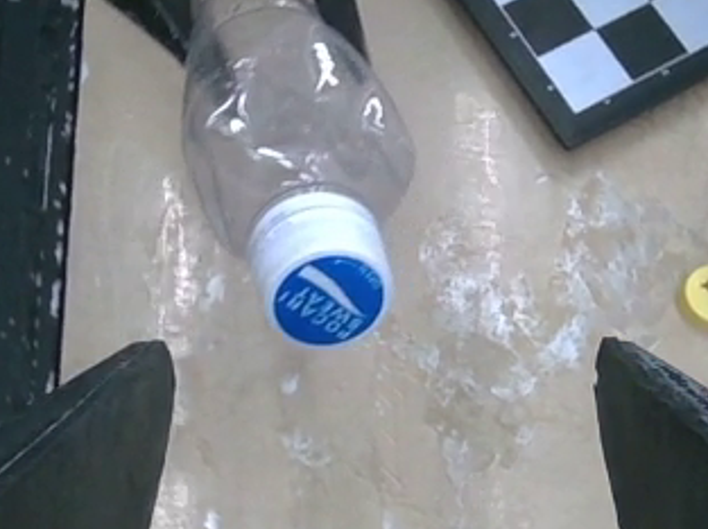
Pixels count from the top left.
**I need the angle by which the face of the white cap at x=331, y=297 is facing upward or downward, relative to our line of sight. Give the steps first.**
Normal (right, down, forward): [0.17, 0.55, -0.82]
Result: 36° down

